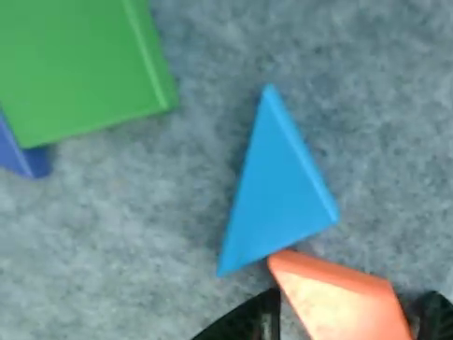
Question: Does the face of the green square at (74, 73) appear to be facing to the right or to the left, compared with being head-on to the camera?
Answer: Left.

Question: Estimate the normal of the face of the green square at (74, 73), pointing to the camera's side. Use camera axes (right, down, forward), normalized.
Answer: (-0.19, 0.27, -0.94)

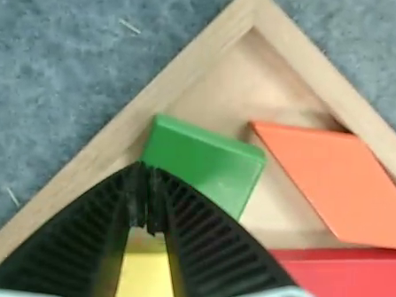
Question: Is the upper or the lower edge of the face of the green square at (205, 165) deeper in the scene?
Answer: Lower.

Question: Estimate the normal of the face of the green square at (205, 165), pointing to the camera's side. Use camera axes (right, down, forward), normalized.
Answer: (0.04, 0.29, -0.95)

